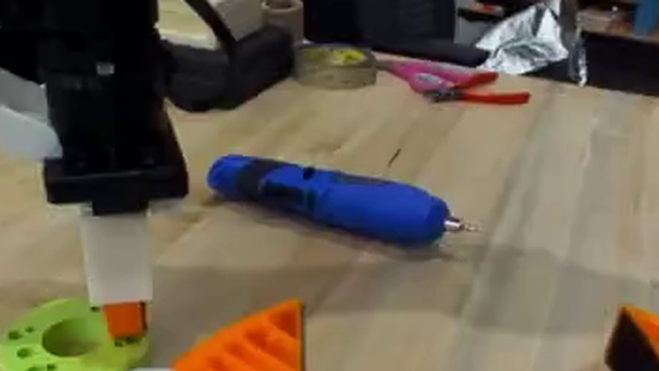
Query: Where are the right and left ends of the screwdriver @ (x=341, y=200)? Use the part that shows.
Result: (x=474, y=232) and (x=209, y=169)
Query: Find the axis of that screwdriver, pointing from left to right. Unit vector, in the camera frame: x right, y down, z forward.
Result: (0.91, 0.21, -0.35)
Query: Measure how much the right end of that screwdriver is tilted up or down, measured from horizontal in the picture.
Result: 13 deg down.
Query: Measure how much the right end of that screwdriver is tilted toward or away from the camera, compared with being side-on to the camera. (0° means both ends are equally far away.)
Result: 20 deg toward.
